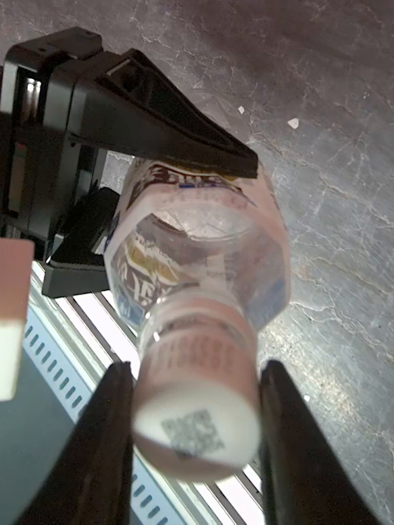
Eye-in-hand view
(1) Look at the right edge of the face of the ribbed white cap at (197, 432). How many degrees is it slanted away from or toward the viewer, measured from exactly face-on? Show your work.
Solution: Normal (right, down, forward): (-0.03, 0.40, -0.92)
Result: 3 degrees toward
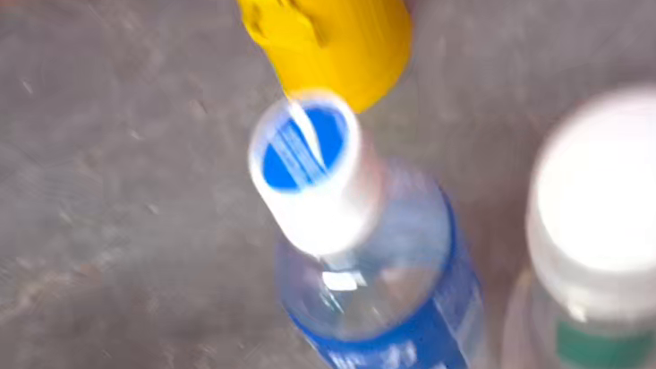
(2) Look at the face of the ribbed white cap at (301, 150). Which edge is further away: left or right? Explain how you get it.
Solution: Normal (right, down, forward): (-0.38, -0.52, -0.77)
Result: Left
